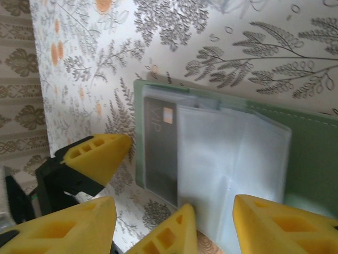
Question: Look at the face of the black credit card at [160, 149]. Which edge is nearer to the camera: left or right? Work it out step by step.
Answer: Normal (right, down, forward): x=-0.75, y=0.23, z=-0.61
Result: Right.

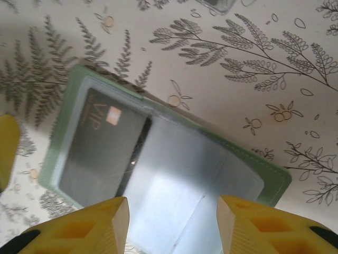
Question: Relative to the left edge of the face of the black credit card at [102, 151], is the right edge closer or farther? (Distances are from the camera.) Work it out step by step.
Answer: Normal (right, down, forward): x=-0.33, y=0.10, z=-0.94
Result: Closer.

